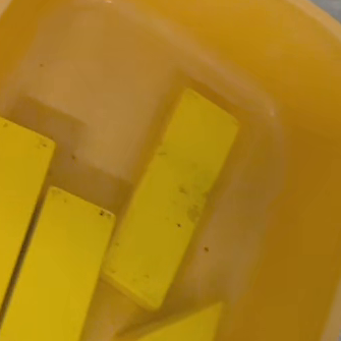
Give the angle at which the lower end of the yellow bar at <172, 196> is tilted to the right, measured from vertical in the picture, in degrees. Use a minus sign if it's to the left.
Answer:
-23
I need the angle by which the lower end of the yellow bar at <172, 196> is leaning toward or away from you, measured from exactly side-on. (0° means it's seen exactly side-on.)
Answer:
toward me by 18°
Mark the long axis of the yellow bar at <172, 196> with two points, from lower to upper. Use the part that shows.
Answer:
<129, 297> and <213, 100>
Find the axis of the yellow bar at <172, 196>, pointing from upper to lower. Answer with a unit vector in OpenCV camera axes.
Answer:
x=-0.42, y=0.85, z=-0.33
